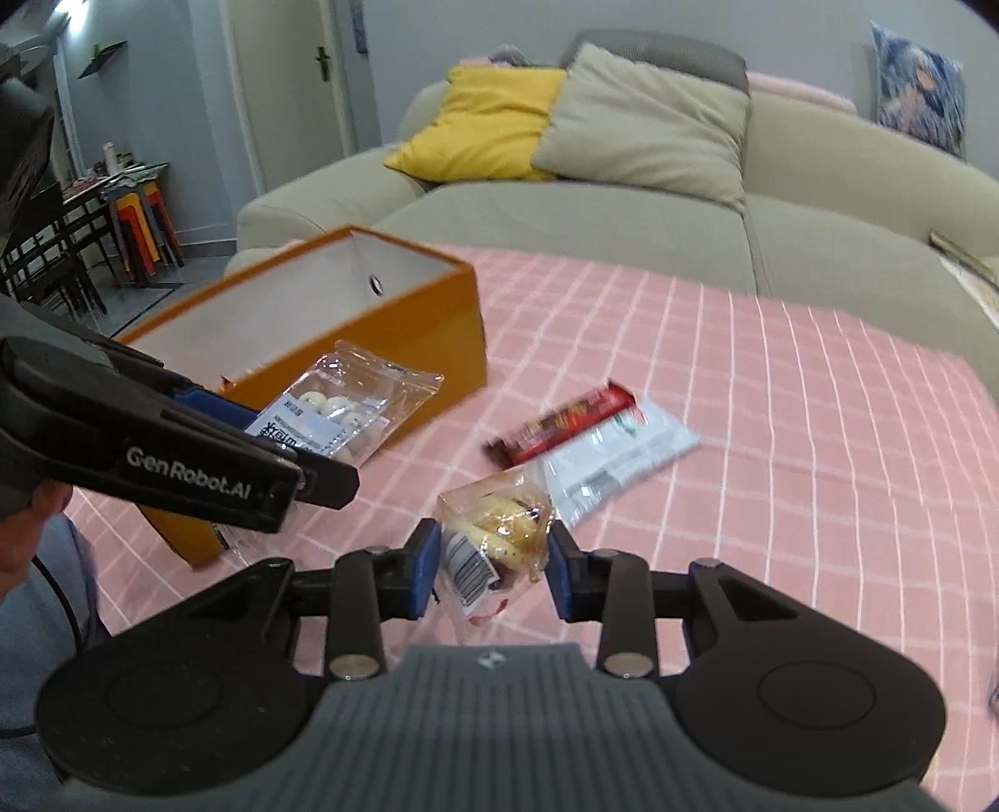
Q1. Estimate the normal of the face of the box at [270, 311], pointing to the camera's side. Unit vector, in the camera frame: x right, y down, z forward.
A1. [0.67, 0.44, -0.59]

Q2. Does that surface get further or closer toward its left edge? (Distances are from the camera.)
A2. Closer.

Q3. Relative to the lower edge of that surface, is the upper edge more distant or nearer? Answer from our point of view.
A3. Nearer.

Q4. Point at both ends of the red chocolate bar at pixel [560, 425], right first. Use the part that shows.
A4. [630, 388] and [491, 462]

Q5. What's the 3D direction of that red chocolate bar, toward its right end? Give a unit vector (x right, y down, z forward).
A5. [0.85, -0.41, 0.35]

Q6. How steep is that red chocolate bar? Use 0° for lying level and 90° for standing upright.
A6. 1°.

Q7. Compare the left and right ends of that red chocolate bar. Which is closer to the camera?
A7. The left end.

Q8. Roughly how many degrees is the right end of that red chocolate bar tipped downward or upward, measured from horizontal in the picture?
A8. 28° upward.

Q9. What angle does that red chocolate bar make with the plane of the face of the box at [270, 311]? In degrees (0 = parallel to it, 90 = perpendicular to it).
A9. 11°.

